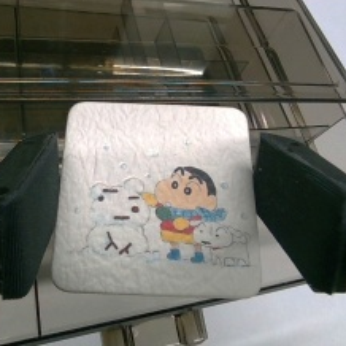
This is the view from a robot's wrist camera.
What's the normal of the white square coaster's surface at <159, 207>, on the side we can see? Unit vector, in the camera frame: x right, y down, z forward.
[0.17, -0.24, -0.96]
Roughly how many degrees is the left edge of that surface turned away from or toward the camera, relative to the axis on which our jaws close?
4 deg toward the camera
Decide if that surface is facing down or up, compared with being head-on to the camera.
Up
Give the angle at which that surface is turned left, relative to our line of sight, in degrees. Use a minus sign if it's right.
-8
